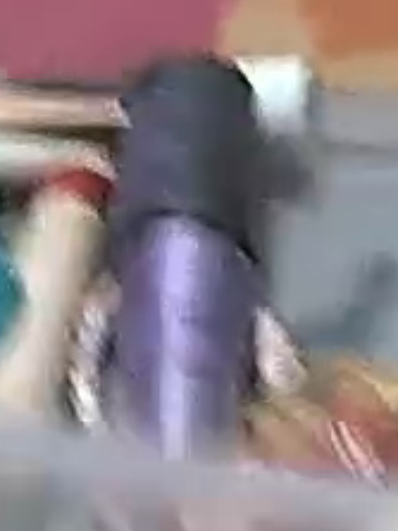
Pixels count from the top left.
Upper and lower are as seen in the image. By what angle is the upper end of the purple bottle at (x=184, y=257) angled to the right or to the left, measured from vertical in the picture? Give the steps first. Ends: upper (x=201, y=57); lower (x=169, y=458)
Result: 4 degrees right
